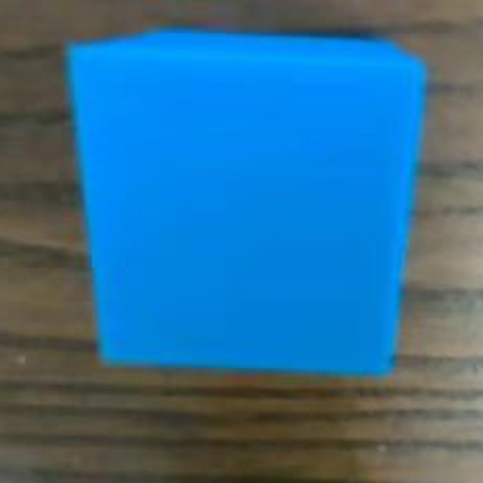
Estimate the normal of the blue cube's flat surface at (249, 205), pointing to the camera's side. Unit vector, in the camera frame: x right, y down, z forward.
(-0.09, 0.30, -0.95)
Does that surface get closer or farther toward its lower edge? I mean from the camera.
Farther.
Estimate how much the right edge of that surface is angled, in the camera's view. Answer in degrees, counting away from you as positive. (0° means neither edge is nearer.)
-5
